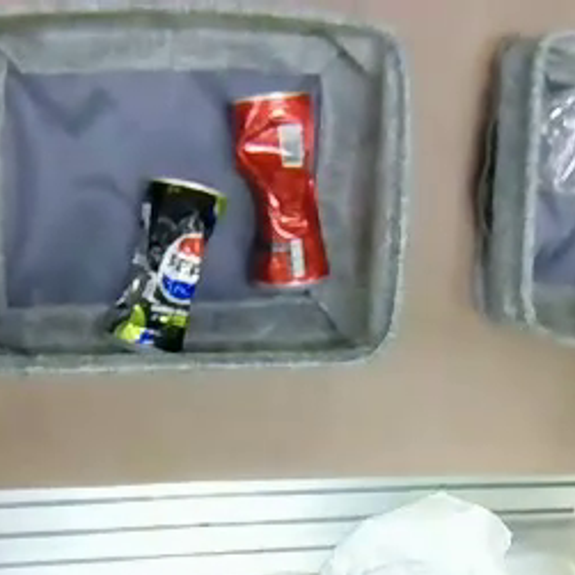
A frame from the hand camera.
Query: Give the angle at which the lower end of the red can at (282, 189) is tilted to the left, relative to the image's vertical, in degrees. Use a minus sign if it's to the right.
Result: -7
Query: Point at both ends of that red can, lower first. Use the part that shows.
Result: (293, 286) and (270, 93)
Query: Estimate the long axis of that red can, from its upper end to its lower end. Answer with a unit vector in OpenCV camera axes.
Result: [0.11, 0.99, 0.07]
